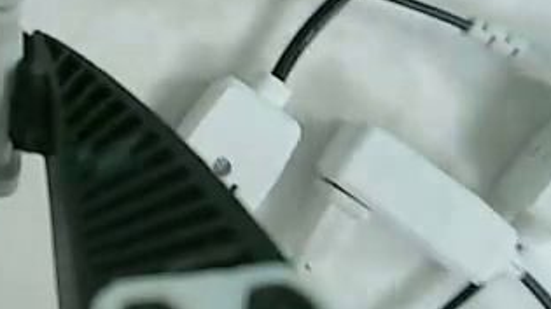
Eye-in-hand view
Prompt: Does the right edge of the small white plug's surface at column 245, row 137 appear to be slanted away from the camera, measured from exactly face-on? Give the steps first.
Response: Normal (right, down, forward): [0.26, 0.05, -0.96]
Result: Yes.

